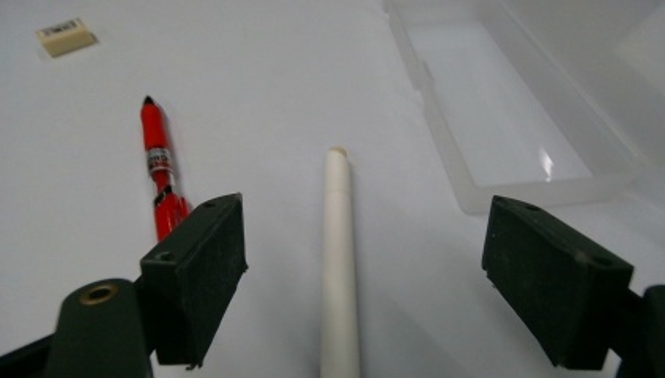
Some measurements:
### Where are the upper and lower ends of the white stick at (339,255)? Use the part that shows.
(337,147) and (341,377)

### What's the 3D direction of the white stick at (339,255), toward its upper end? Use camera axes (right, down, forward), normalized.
[0.00, -0.76, 0.65]

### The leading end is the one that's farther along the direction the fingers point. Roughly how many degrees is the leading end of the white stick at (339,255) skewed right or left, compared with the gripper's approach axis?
0°

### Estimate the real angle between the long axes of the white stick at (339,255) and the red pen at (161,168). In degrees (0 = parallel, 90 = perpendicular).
25°

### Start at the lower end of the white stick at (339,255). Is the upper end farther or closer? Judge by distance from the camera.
farther

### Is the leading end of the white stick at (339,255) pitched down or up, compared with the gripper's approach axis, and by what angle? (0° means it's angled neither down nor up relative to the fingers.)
up by 31°

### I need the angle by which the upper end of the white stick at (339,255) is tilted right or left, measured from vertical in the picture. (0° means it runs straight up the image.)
left by 1°

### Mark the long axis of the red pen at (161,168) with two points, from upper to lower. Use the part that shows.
(147,96) and (175,237)

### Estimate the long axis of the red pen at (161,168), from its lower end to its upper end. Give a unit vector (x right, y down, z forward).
[-0.42, -0.70, 0.57]

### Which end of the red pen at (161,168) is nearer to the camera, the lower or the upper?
lower

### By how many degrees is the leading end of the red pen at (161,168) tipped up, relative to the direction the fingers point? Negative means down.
32

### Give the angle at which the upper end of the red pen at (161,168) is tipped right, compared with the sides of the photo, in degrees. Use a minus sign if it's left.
-11

